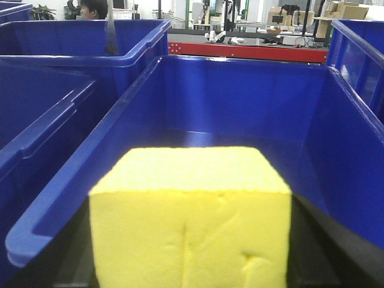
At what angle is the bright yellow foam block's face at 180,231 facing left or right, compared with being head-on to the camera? 0°
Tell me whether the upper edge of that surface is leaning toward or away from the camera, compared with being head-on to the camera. toward
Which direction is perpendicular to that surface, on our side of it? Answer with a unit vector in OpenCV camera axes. [0.03, 0.28, -0.96]
